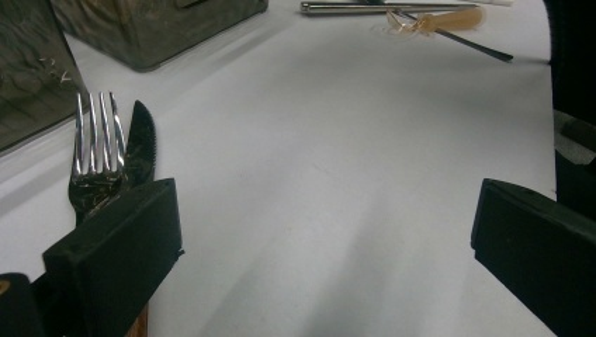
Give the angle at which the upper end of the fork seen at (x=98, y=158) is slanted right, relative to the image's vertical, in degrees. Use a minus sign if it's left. 11
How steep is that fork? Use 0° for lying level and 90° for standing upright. 1°.
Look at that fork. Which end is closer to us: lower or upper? The lower end.
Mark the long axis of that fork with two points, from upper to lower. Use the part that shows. (x=110, y=93) and (x=86, y=226)
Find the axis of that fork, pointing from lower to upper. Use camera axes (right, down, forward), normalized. [-0.23, -0.79, 0.57]
